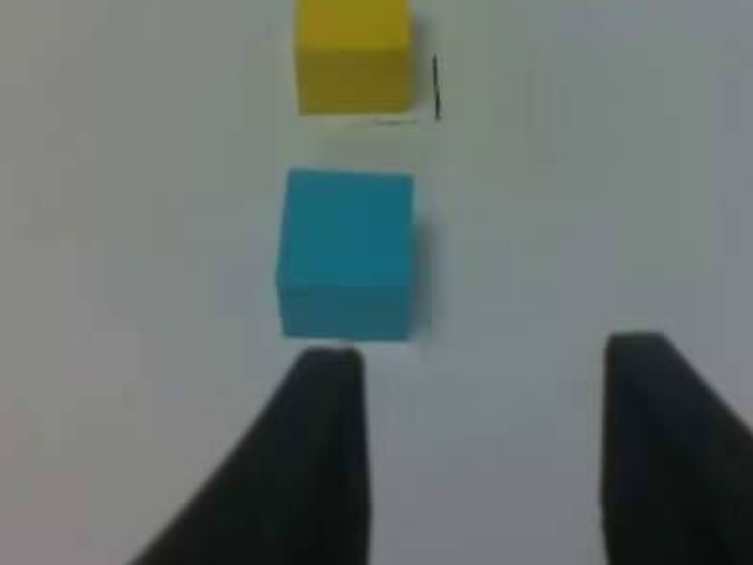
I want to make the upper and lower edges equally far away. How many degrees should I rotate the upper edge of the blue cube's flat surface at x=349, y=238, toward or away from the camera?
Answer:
turn it toward the camera by 27 degrees
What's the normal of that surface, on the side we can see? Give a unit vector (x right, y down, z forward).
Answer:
x=0.01, y=-0.43, z=-0.90
